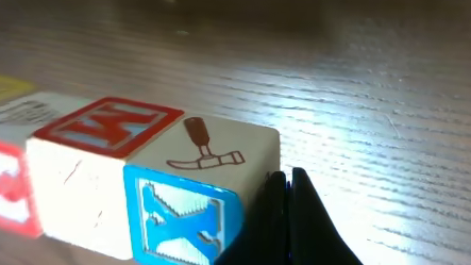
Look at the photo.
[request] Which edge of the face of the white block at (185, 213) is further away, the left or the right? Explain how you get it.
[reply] Normal (right, down, forward): x=-0.32, y=0.38, z=-0.87
Result: left
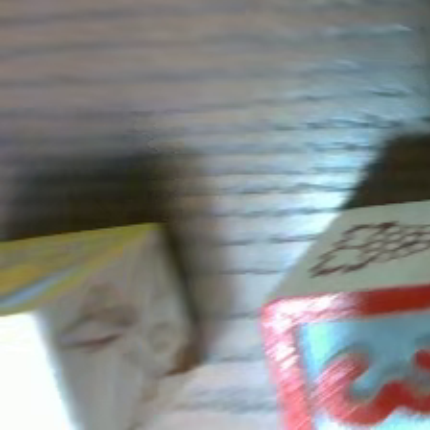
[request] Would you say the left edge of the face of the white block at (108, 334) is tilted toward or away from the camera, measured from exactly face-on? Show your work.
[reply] Normal (right, down, forward): x=0.87, y=-0.12, z=-0.48
Result: toward
